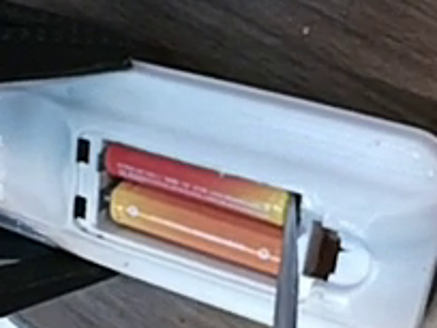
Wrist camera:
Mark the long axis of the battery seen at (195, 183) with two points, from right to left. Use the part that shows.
(287, 209) and (103, 157)

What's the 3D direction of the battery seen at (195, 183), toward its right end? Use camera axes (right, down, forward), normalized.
x=0.91, y=0.25, z=-0.33

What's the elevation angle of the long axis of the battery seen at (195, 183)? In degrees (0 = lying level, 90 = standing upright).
11 degrees

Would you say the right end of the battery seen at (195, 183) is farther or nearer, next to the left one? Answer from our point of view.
nearer

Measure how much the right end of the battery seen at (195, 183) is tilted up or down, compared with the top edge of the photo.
16 degrees down

